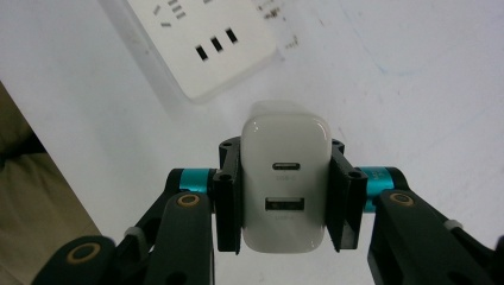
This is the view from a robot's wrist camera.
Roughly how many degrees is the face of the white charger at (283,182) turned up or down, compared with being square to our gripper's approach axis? 5° up.
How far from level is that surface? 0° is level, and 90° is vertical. 13°.
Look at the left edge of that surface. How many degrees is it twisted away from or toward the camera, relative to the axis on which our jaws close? 2° away from the camera.
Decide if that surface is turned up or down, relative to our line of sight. Down.
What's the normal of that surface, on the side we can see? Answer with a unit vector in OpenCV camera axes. [-0.02, 0.22, -0.98]
